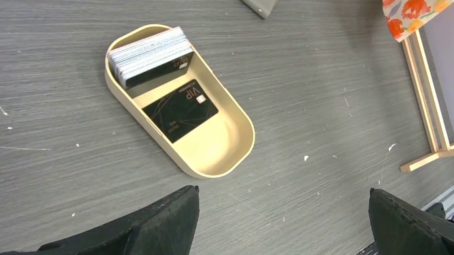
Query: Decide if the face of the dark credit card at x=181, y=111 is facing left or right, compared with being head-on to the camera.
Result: Right
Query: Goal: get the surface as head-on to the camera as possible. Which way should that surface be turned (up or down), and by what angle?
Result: Turn it 15° down
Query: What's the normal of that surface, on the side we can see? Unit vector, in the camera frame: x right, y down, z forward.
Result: [0.38, -0.20, -0.90]
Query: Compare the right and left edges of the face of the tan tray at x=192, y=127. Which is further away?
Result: Right
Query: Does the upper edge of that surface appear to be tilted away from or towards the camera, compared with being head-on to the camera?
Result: Away
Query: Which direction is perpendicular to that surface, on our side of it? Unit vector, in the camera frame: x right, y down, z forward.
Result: [0.38, -0.20, -0.90]
